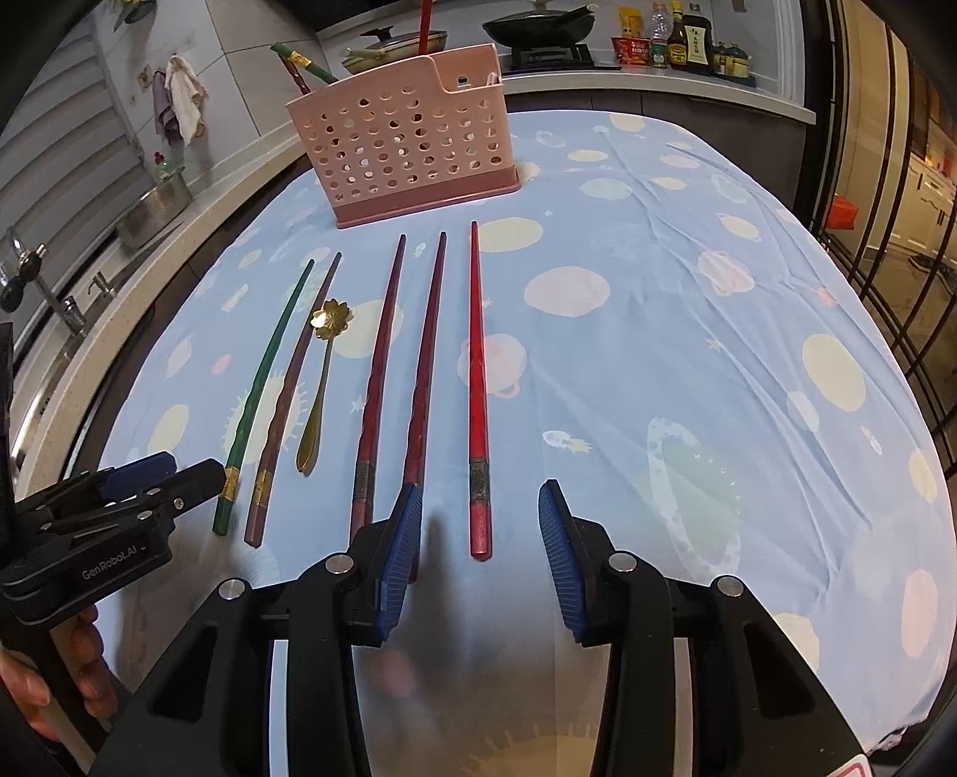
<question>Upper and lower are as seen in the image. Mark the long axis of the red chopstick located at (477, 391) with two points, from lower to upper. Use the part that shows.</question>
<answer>(481, 561) and (474, 221)</answer>
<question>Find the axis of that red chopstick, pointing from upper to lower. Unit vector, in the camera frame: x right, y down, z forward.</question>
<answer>(0.02, 0.79, -0.61)</answer>
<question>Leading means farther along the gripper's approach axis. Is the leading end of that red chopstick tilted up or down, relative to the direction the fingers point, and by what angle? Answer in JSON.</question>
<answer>{"direction": "up", "degrees": 40}</answer>
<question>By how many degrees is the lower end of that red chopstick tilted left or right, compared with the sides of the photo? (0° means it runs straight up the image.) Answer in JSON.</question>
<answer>{"direction": "right", "degrees": 1}</answer>
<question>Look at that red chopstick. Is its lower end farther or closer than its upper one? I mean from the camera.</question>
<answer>closer</answer>
